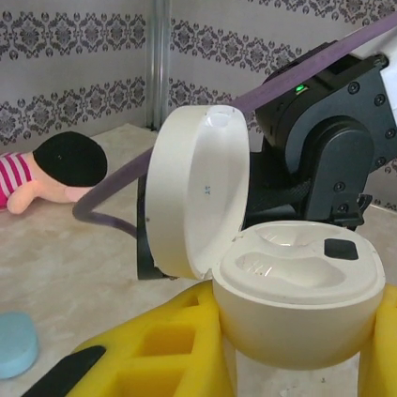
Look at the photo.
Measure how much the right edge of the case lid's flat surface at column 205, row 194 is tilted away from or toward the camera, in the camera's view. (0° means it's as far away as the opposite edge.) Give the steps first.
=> Normal (right, down, forward): x=0.94, y=0.06, z=-0.34
Result: away by 71 degrees
